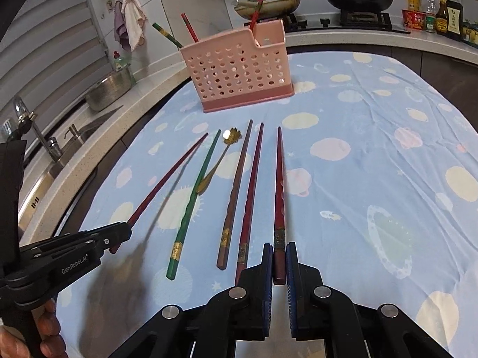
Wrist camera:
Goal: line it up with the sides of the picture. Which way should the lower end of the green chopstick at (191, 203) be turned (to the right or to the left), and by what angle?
turn it to the right by 19°

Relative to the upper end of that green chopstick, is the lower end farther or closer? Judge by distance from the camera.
closer

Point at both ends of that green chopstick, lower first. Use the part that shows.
(169, 279) and (220, 129)

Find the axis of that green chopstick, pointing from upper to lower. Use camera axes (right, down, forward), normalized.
(-0.15, 0.71, -0.69)

